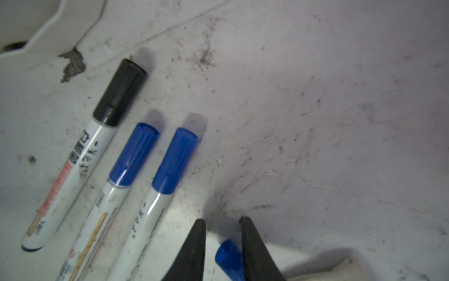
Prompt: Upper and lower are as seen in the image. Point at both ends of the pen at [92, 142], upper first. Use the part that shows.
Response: [135, 63] and [31, 251]

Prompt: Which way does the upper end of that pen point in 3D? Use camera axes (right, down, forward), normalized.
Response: (0.61, -0.77, -0.18)

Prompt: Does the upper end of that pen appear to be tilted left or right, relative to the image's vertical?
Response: right

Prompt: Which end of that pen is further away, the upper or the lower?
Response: lower

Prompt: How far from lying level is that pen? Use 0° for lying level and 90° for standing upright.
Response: 0°

